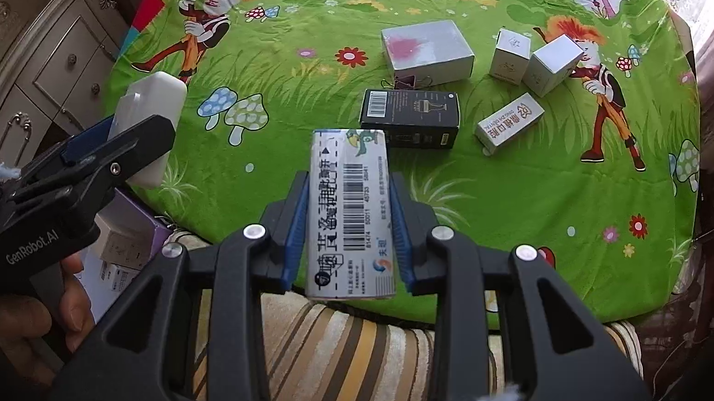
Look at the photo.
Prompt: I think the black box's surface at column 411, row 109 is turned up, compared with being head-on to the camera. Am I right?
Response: yes

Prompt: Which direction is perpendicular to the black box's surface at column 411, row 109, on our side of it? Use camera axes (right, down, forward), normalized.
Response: (-0.11, -0.29, -0.95)

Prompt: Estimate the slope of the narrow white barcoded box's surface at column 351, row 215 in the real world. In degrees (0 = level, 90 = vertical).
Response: 4 deg

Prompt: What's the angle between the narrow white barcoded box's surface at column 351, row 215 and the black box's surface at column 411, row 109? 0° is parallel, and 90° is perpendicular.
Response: 5 deg

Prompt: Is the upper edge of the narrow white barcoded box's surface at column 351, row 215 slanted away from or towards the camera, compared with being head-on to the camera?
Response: away

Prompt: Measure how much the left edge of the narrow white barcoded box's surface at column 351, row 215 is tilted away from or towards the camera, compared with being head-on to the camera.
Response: 3 deg away

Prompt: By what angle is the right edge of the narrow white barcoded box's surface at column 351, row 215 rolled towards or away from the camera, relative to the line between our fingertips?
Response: 4 deg towards

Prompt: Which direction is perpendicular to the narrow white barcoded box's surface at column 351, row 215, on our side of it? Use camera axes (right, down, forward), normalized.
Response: (-0.04, -0.32, -0.95)

